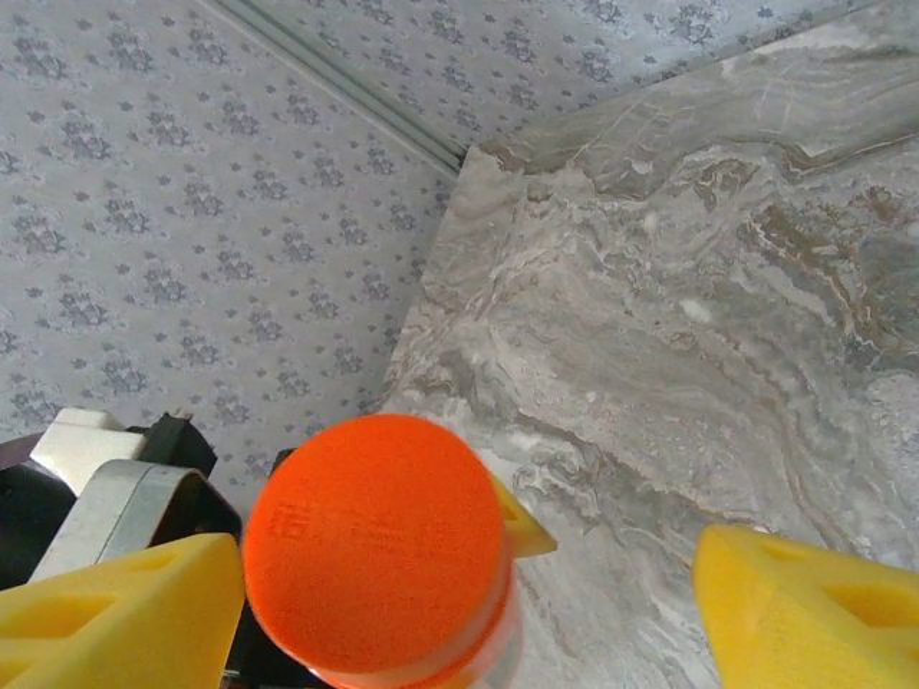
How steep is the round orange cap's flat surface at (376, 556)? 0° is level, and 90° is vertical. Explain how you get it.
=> Normal (right, down, forward): x=-0.04, y=-0.55, z=-0.84
Up: x=-0.74, y=-0.36, z=-0.57
Result: 45 degrees
